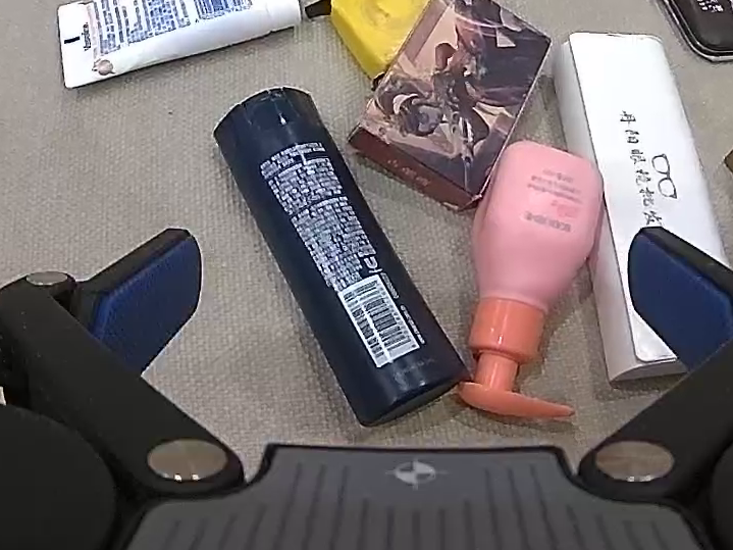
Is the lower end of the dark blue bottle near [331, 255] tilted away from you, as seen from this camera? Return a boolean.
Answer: false
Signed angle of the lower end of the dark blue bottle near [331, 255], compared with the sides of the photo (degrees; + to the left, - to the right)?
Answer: -28
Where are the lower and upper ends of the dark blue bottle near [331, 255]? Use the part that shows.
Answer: [416, 410] and [252, 96]
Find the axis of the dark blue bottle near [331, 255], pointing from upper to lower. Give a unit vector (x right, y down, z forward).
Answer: [0.45, 0.84, -0.30]
